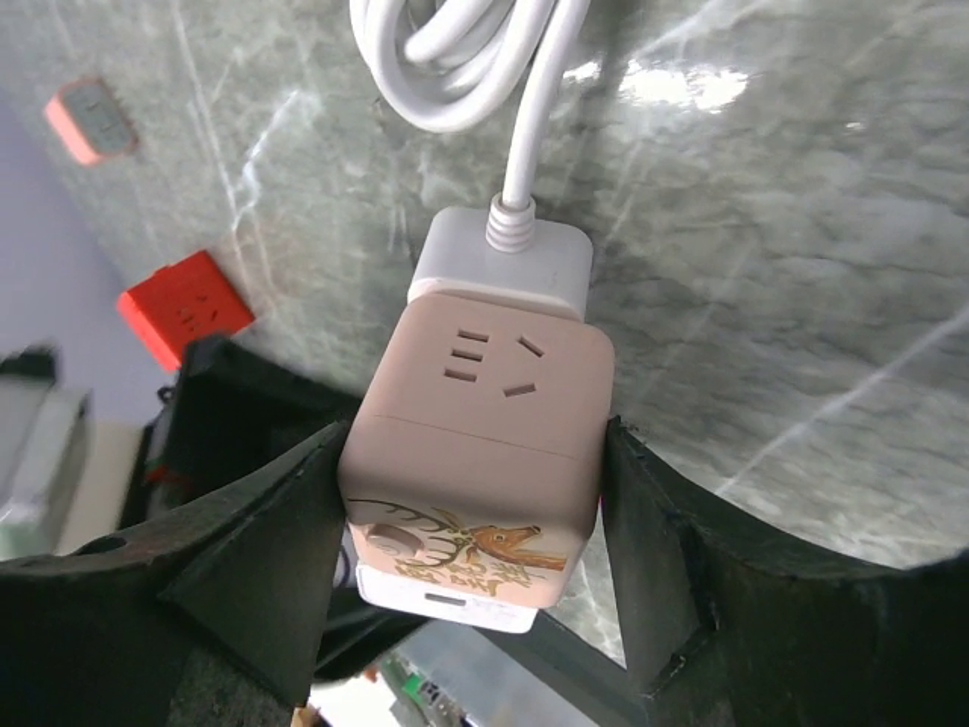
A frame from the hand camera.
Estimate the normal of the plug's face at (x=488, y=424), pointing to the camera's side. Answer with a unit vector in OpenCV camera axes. (0.04, -0.59, -0.81)
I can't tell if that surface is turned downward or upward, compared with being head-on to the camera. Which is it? Upward
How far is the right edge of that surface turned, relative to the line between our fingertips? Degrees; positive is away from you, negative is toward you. 4
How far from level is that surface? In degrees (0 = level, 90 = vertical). 87 deg
